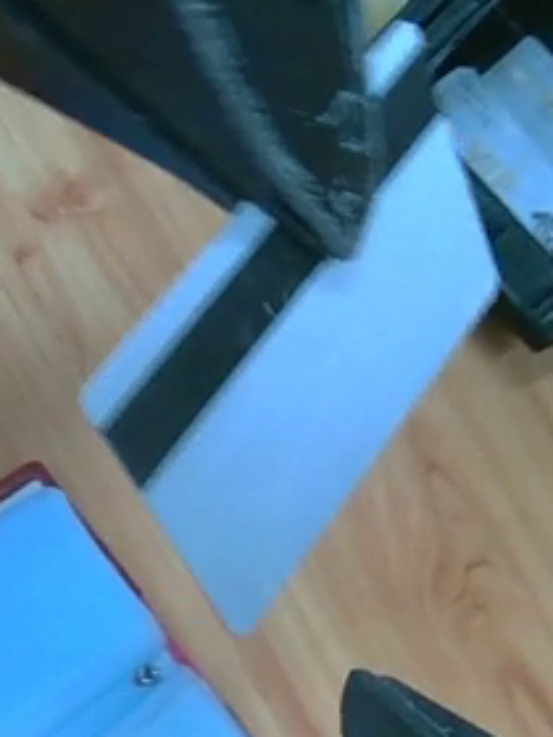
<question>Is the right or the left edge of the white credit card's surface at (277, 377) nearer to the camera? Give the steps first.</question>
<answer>Normal (right, down, forward): x=0.74, y=0.04, z=-0.67
Result: Left.</answer>
